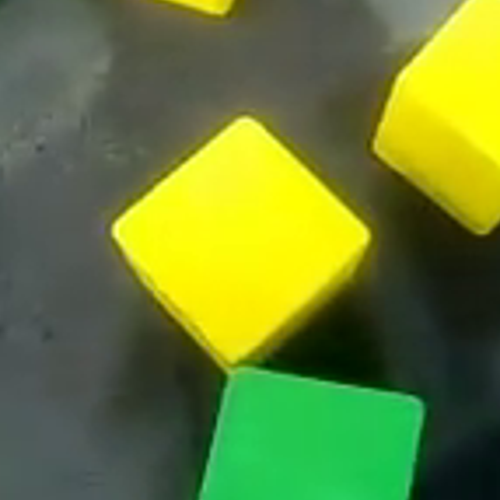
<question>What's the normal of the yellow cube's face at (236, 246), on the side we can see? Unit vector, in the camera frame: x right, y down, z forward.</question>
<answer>(-0.05, -0.17, -0.98)</answer>
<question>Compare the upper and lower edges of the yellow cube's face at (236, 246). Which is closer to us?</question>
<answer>the lower edge</answer>
